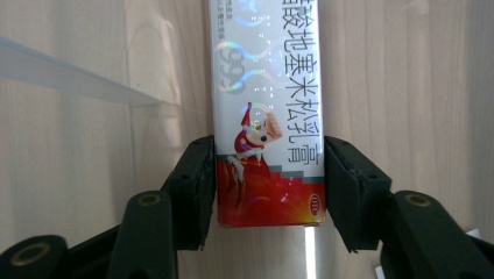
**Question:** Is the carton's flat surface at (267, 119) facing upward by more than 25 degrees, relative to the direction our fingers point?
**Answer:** no

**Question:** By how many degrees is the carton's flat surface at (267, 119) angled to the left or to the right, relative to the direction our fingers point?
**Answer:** left by 4 degrees

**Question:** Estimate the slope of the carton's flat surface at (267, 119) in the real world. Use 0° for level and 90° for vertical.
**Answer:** 3 degrees

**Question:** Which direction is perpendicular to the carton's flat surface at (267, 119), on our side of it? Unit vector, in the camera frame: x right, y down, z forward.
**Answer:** x=-0.05, y=0.05, z=-1.00

